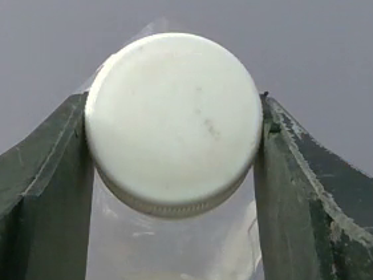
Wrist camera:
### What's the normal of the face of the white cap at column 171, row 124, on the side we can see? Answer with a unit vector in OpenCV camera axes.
[0.01, -0.16, -0.99]

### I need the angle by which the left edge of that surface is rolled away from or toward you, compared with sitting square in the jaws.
0°

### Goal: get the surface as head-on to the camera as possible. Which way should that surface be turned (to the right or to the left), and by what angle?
turn it right by 1°

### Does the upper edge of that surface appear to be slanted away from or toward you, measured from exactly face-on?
away

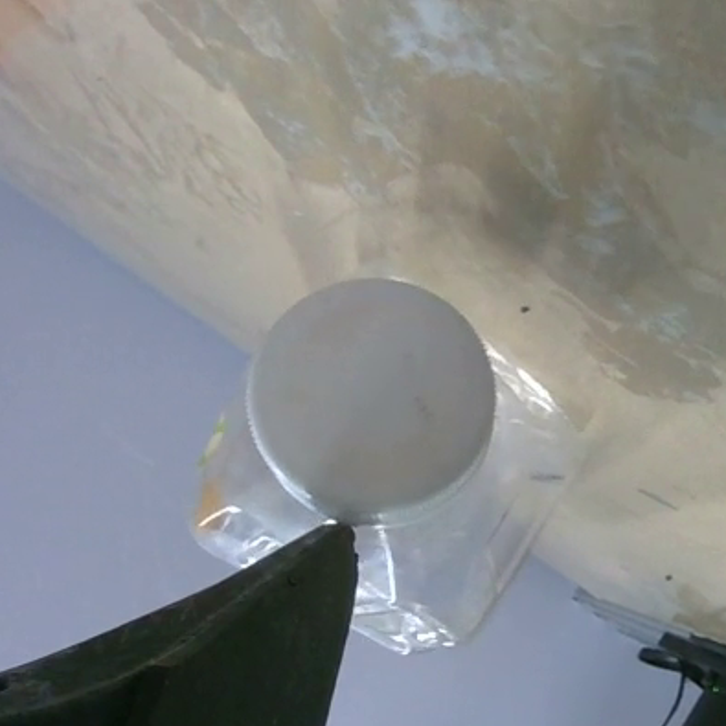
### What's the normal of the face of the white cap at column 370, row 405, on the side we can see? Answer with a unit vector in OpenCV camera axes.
[-0.11, -0.20, -0.97]

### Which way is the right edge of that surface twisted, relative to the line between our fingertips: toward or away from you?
away

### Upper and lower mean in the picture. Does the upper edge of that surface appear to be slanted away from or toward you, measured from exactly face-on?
away

